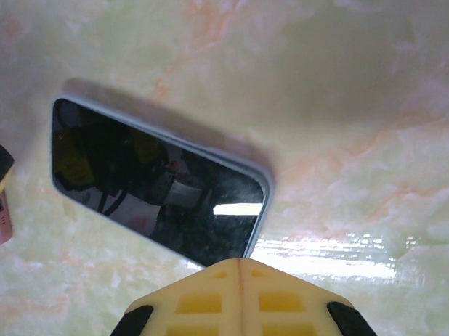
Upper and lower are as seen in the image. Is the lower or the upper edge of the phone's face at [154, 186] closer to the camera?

The upper edge.

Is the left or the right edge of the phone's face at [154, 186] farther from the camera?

The left edge.

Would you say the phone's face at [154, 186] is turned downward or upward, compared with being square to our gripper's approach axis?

Upward.

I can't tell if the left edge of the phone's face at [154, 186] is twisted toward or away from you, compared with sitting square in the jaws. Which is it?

Away from me.

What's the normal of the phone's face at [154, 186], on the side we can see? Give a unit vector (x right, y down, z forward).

(-0.33, 0.26, -0.91)

